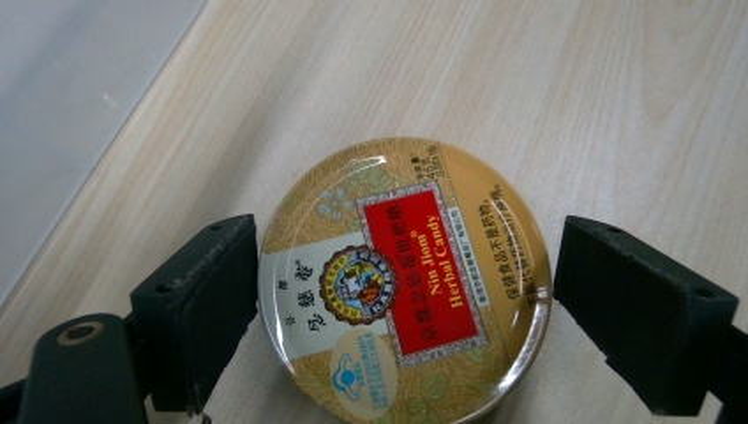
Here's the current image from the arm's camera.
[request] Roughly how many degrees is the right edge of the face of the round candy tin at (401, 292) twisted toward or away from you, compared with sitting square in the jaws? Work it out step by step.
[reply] Normal (right, down, forward): (0.02, -0.24, -0.97)
Line between the fingertips: (1.00, 0.00, 0.00)
Result: Away by 1 degree
